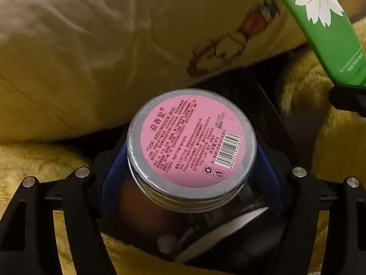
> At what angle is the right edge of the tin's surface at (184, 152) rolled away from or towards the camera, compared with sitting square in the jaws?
5 degrees away
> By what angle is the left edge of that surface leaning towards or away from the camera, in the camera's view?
4 degrees towards
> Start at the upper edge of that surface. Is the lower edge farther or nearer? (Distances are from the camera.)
nearer
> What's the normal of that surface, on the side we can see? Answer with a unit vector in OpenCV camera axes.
[0.06, -0.46, -0.89]
